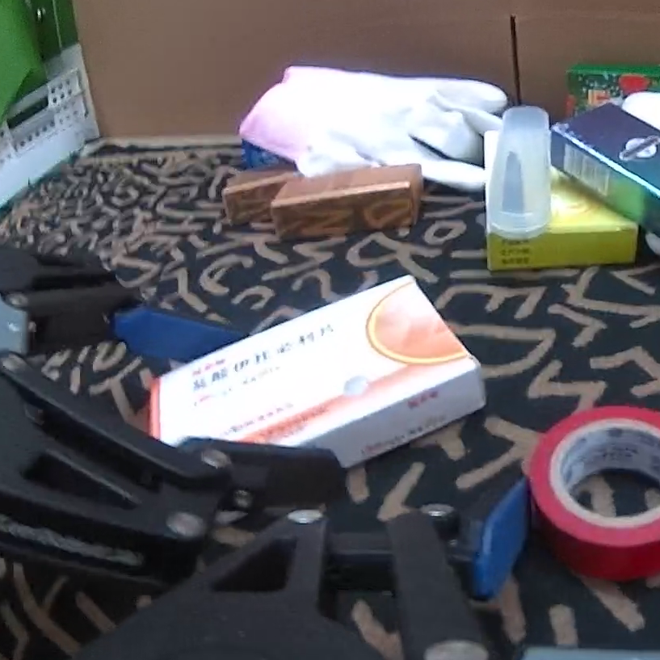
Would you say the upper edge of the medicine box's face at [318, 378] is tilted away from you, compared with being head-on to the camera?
Yes
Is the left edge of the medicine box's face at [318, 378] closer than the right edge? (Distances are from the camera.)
No
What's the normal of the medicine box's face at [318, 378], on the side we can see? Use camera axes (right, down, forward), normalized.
x=-0.27, y=-0.75, z=-0.61
